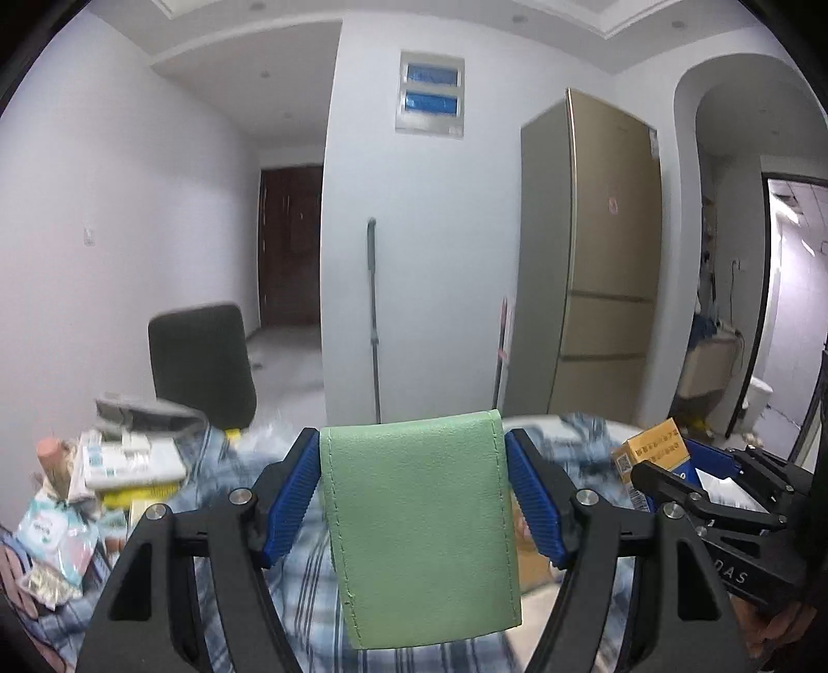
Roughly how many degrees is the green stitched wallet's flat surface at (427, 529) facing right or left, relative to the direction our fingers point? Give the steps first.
Normal (right, down, forward): [-0.01, -0.48, -0.88]
Fingers: [-0.01, -0.22, 0.97]
Result: 2° left.
